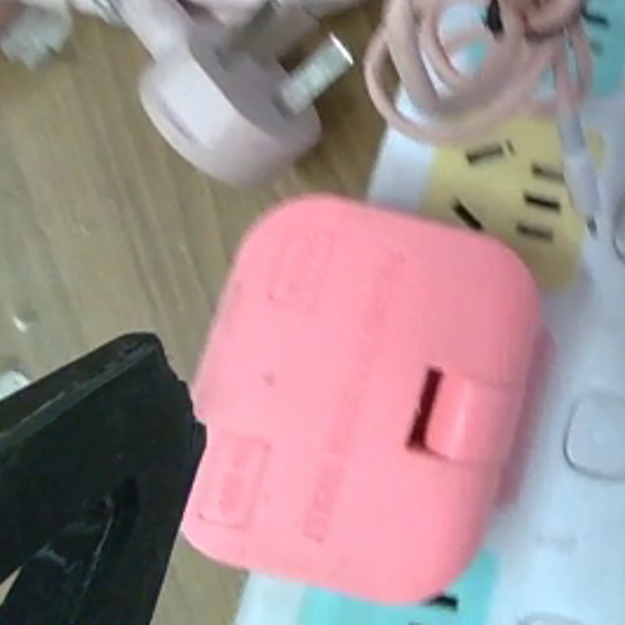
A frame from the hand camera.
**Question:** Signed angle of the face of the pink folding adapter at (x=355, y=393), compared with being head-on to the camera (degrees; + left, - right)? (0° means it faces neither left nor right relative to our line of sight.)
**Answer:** 11

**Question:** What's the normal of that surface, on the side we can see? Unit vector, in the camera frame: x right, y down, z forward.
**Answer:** [-0.23, 0.03, -0.97]

